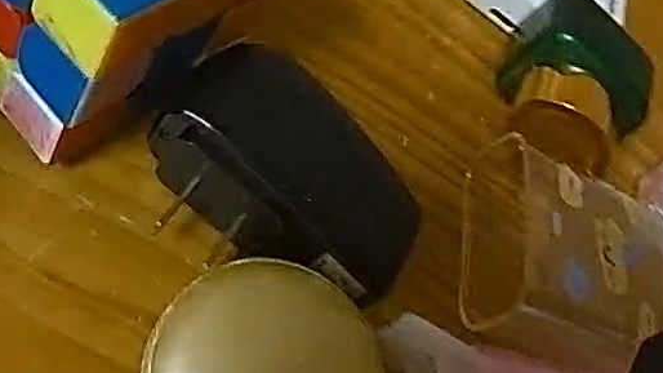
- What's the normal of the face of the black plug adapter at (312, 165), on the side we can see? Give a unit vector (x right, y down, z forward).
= [0.49, -0.35, -0.80]
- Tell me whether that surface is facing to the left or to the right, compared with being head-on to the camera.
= to the right
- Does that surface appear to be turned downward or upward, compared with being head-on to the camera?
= upward
